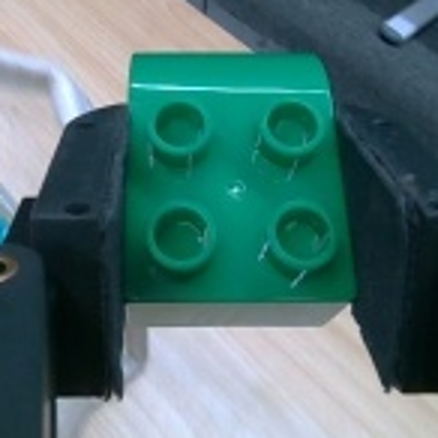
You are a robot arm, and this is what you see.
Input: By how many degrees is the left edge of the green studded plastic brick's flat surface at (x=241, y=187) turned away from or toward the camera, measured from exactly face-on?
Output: Toward by 7 degrees.
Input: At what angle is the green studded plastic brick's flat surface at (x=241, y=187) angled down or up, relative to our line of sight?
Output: Up by 16 degrees.
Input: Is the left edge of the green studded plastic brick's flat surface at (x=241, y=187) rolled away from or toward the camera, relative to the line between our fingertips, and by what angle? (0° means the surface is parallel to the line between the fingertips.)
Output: 0 degrees.
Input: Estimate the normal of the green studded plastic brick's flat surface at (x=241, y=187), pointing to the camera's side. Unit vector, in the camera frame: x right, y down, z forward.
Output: [0.08, -0.24, -0.97]
